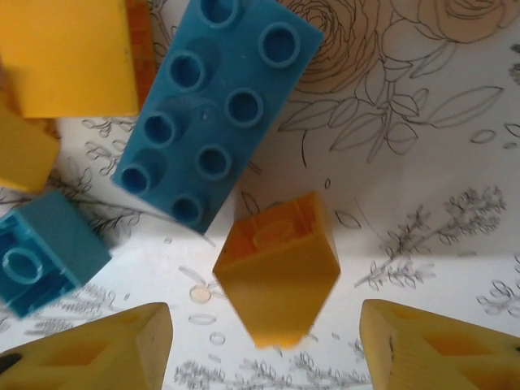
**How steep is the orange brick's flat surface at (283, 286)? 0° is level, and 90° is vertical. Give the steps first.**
Normal (right, down, forward): (-0.11, 0.34, -0.93)
Up: (-0.11, 0.34, -0.93)
Result: 0°

